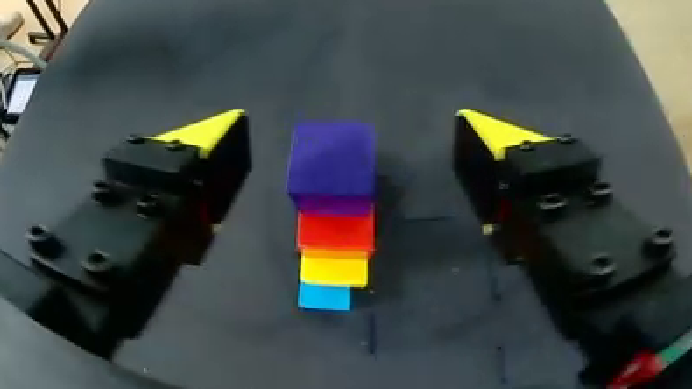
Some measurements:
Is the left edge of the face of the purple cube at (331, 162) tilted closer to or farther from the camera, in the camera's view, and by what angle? 3 degrees farther.
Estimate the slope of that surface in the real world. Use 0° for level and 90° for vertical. 8 degrees.
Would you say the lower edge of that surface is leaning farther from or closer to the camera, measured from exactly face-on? Closer.
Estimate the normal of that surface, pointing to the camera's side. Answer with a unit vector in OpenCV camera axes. [-0.02, -0.42, -0.91]
